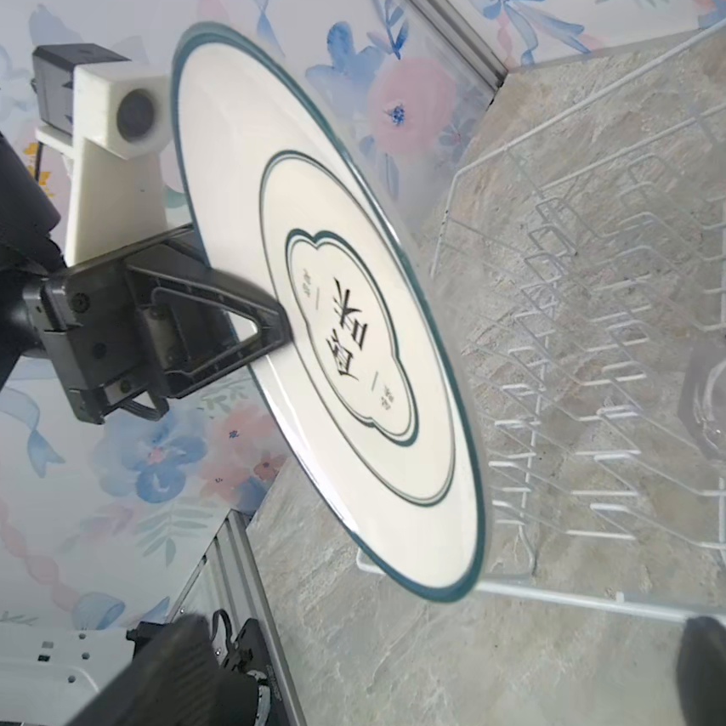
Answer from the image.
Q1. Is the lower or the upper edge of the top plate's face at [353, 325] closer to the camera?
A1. Upper

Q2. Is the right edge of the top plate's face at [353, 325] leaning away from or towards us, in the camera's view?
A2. Towards

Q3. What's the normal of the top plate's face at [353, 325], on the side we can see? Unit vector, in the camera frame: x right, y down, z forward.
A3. x=-0.82, y=0.41, z=-0.39

